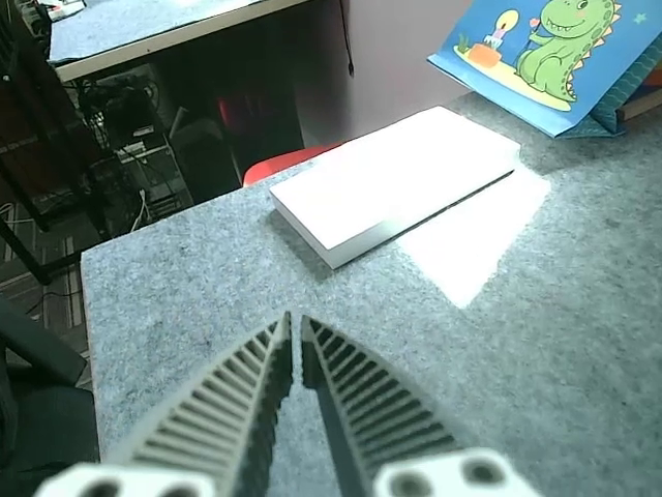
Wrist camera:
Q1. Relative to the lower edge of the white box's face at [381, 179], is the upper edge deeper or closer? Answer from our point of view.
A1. deeper

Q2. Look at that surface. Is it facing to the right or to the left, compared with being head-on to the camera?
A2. to the left

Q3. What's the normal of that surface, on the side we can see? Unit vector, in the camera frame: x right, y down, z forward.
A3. x=-0.15, y=-0.72, z=-0.68

